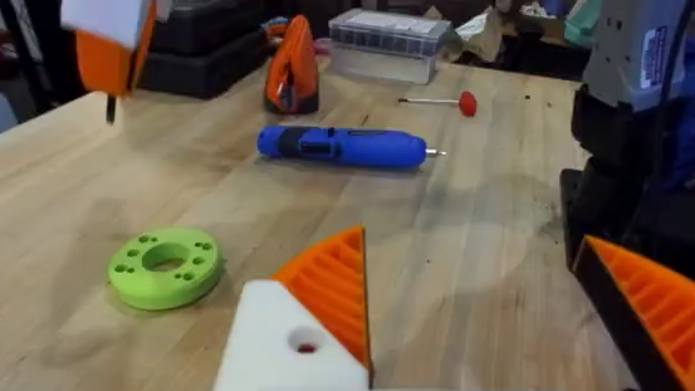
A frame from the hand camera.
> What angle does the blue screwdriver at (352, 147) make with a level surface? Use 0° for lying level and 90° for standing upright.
2°
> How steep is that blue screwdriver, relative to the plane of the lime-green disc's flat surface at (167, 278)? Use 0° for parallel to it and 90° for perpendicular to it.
2°
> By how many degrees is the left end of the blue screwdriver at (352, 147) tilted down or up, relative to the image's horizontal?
up by 4°
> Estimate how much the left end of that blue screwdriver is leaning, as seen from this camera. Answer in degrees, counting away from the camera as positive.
7
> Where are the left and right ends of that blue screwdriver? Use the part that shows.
(258, 140) and (444, 153)
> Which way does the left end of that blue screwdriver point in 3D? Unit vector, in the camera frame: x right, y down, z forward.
x=-0.99, y=-0.08, z=0.12
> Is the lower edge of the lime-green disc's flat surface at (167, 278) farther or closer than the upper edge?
closer
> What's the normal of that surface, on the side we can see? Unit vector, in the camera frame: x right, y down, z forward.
x=0.03, y=-0.83, z=-0.55
